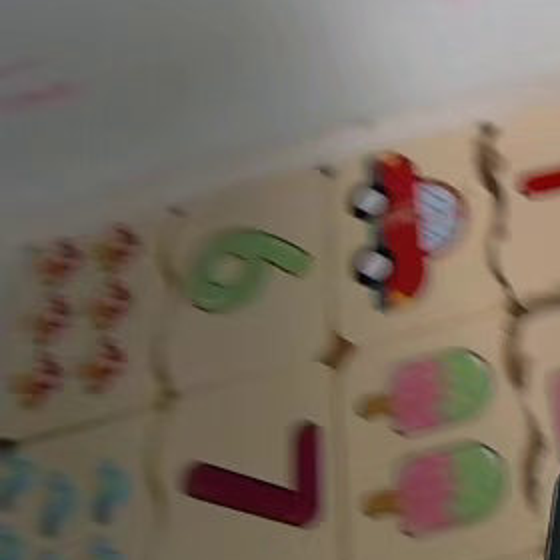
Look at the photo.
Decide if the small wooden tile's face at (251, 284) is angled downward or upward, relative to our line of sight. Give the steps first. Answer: Normal (right, down, forward): x=-0.50, y=-0.44, z=-0.74
Result: Up.
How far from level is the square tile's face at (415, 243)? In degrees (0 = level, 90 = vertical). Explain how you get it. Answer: Normal (right, down, forward): x=-0.49, y=-0.43, z=-0.76
Up: x=-0.47, y=-0.44, z=-0.77
Result: 1°.
